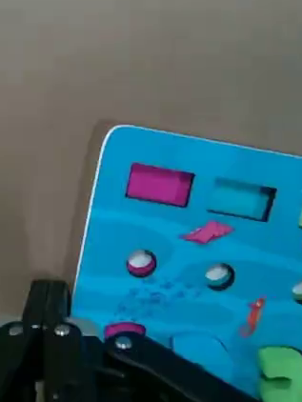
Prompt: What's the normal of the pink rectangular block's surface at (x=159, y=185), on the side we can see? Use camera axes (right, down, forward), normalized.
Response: (0.22, 0.26, -0.94)

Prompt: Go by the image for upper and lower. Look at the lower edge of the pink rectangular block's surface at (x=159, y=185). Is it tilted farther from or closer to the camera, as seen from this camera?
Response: Farther from the camera.

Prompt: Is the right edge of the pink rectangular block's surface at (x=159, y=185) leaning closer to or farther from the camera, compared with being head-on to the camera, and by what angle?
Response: 14 degrees farther from the camera.

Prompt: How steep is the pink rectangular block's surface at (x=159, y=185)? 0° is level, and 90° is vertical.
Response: 1 degree.

